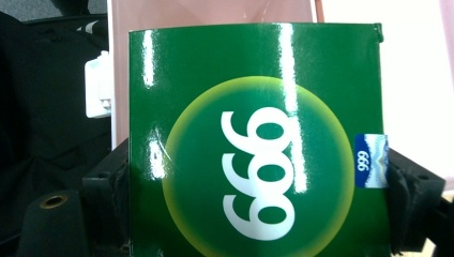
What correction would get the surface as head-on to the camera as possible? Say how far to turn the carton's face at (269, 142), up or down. Turn it up by 4°
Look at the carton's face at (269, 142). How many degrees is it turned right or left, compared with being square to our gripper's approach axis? Left by 1°
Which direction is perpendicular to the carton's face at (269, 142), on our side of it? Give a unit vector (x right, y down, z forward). [-0.01, 0.00, -1.00]
